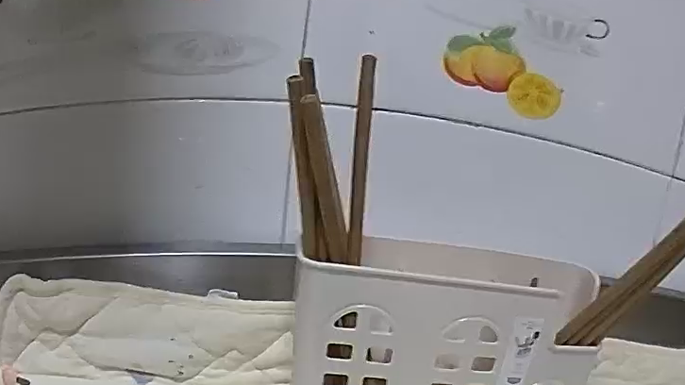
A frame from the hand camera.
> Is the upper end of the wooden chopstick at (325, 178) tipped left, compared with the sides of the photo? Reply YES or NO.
YES
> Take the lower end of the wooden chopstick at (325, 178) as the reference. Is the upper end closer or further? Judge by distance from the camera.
Closer.
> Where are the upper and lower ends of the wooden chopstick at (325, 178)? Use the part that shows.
(307, 93) and (341, 263)
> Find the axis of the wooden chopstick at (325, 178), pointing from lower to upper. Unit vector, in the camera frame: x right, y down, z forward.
[-0.14, -0.81, -0.57]
